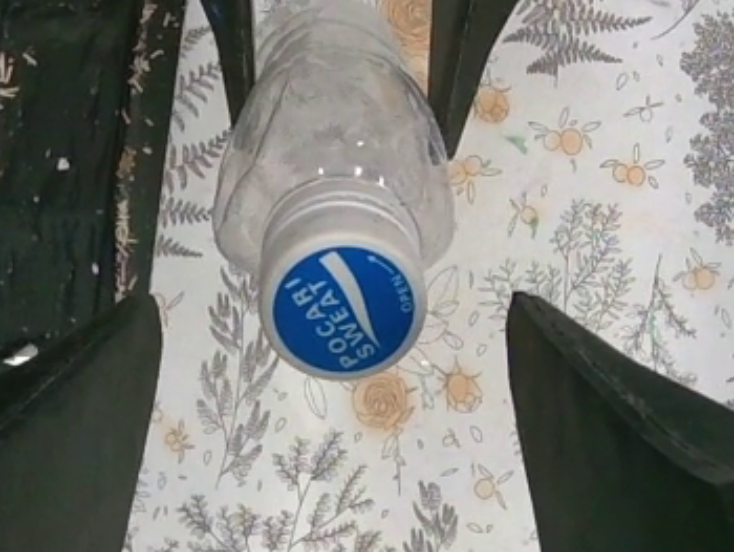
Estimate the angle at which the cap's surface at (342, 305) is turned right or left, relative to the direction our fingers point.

2 degrees right.

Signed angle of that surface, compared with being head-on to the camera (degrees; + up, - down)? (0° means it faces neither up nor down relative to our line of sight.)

-27

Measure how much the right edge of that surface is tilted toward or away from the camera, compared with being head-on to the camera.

2 degrees away.

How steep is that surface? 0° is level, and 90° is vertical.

25 degrees.

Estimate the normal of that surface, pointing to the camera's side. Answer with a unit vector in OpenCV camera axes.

(0.05, 0.41, -0.91)

